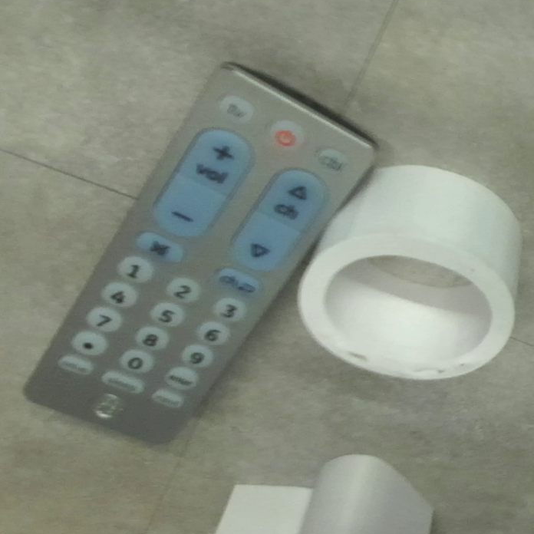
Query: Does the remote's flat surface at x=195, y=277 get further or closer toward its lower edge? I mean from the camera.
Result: further
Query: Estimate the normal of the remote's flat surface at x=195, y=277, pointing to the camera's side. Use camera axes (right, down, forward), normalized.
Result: [-0.25, 0.57, -0.78]
